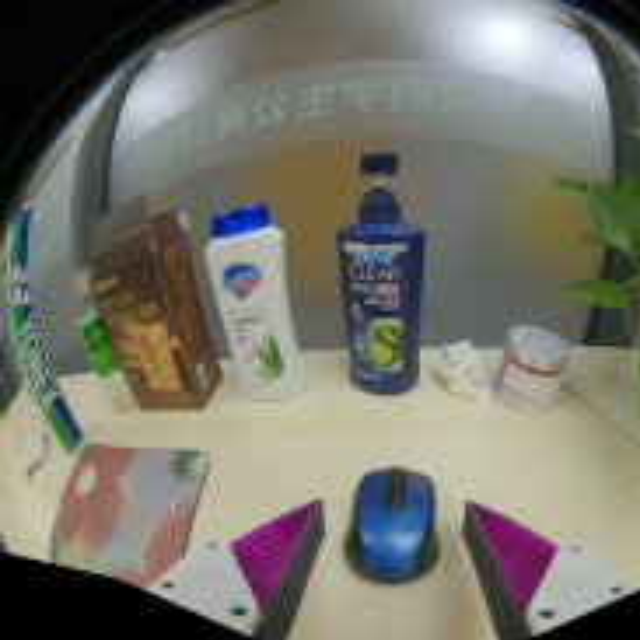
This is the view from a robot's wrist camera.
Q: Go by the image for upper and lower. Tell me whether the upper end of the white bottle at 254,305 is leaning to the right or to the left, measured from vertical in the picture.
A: Left.
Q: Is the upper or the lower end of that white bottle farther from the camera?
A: Lower.
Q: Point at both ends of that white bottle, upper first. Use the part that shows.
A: 237,209 and 279,400
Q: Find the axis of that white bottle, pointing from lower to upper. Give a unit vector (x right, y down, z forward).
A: [-0.15, -0.91, -0.38]
